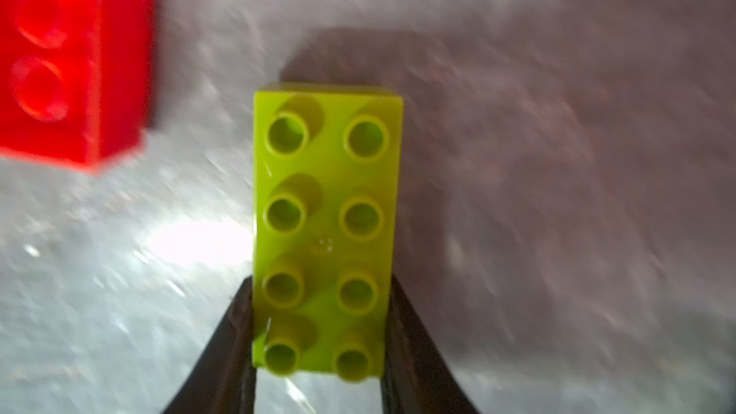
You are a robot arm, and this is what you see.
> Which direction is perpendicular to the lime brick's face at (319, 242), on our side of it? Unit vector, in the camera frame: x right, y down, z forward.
x=0.09, y=0.36, z=-0.93
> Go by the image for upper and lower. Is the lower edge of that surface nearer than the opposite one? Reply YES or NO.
NO
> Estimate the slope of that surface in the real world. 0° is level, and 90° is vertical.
4°
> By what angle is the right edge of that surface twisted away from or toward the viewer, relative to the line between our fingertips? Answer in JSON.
{"direction": "toward", "degrees": 4}
